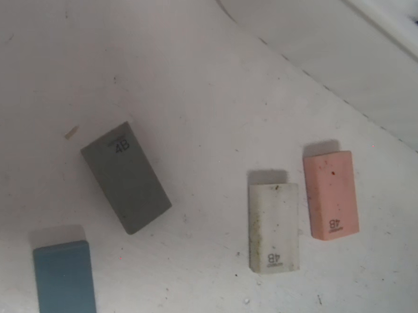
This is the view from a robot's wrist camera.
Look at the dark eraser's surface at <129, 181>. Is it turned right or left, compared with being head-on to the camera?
right
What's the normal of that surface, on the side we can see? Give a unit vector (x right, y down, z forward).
[0.47, -0.04, -0.88]
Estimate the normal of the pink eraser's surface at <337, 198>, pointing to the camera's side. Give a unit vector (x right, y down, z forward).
[0.46, -0.05, -0.88]
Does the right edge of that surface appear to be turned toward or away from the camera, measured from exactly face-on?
away from the camera
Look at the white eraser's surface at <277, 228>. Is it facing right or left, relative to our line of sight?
right
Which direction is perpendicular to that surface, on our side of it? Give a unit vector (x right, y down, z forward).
[0.47, -0.05, -0.88]
